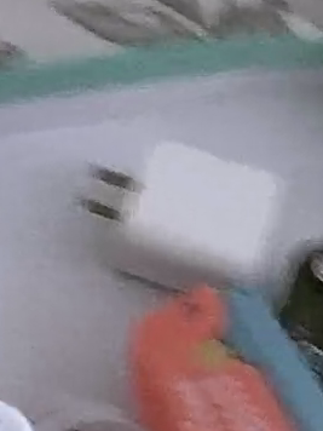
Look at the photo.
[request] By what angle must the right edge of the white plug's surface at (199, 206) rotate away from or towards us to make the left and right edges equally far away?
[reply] turn it 8° towards us
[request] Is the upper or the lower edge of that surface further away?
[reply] upper
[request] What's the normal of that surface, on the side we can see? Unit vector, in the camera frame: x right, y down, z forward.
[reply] [0.07, -0.52, -0.85]
